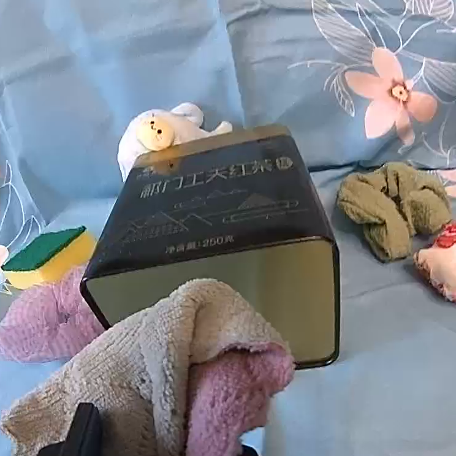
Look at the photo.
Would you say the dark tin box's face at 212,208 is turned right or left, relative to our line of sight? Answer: left
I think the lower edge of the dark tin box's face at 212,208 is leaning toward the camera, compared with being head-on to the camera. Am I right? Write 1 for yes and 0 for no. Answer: 1
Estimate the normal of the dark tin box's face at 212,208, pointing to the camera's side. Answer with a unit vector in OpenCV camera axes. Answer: (-0.22, -0.79, -0.57)
